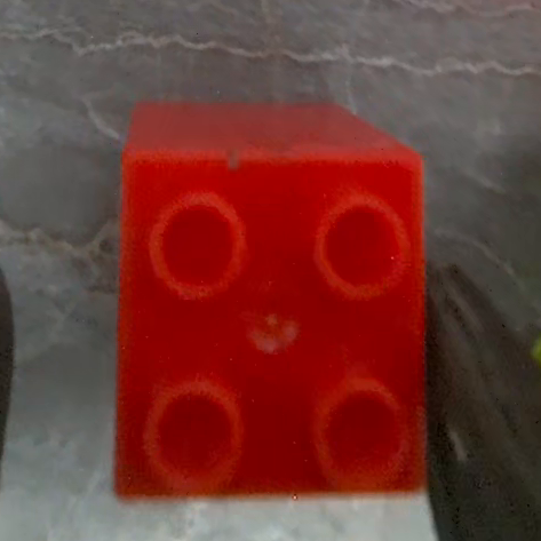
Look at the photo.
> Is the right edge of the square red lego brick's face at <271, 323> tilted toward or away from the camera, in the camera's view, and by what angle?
Away by 10 degrees.
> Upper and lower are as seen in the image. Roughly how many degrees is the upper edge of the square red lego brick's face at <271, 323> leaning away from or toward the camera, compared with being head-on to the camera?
Toward by 19 degrees.
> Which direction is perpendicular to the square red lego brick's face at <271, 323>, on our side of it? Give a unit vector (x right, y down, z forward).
x=0.16, y=0.27, z=-0.95
